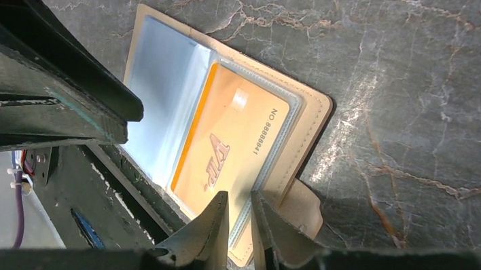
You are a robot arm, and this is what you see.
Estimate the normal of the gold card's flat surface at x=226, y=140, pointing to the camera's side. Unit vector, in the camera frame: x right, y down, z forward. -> x=-0.62, y=-0.04, z=-0.79
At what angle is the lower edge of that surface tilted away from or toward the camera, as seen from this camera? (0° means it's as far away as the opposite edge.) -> 1 degree toward
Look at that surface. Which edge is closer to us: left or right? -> right
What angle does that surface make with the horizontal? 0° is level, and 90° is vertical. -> 1 degree
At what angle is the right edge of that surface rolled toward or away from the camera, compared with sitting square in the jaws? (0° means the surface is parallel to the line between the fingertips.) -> 37 degrees toward
